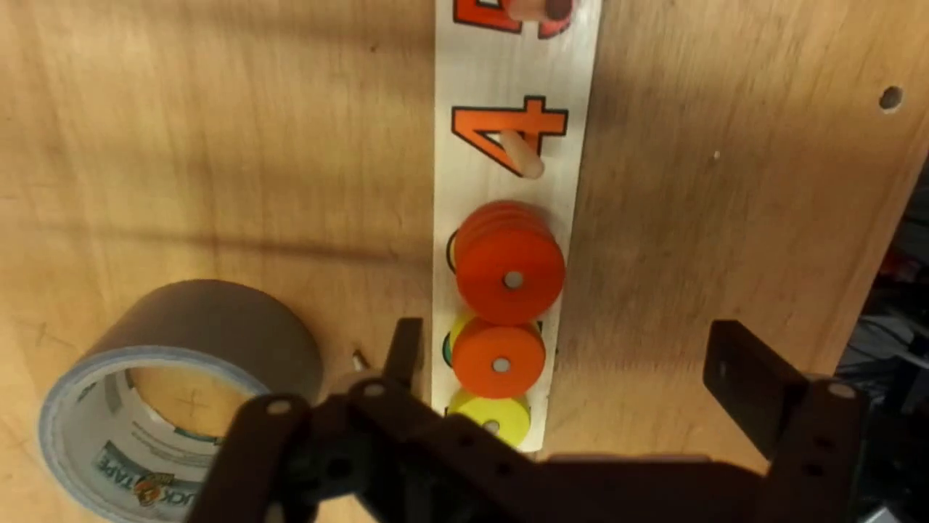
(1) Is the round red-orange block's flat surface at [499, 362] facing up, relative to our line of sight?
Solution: no
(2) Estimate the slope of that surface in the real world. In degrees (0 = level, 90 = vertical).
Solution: 2°
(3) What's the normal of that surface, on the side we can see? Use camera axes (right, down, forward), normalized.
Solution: (0.03, 0.42, -0.91)
